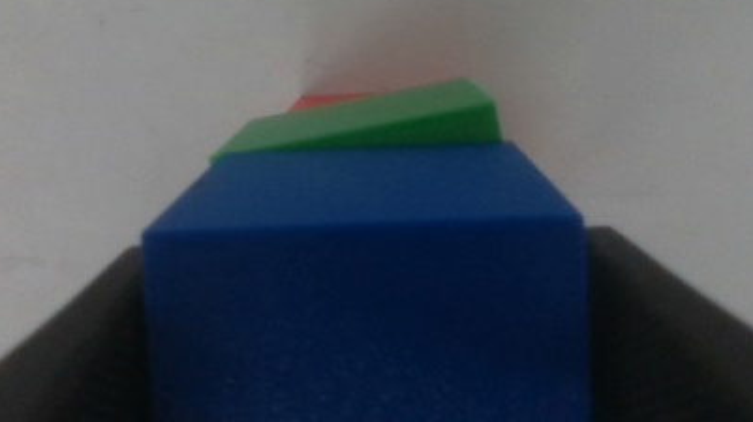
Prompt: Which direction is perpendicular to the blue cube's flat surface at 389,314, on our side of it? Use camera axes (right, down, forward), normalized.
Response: x=0.08, y=0.08, z=-0.99

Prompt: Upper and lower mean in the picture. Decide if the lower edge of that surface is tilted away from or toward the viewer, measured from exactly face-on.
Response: Away from the viewer

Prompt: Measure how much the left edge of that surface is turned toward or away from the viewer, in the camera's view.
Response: 5 degrees toward the viewer

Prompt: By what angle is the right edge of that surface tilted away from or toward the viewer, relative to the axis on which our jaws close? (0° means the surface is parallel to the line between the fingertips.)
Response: 4 degrees away from the viewer

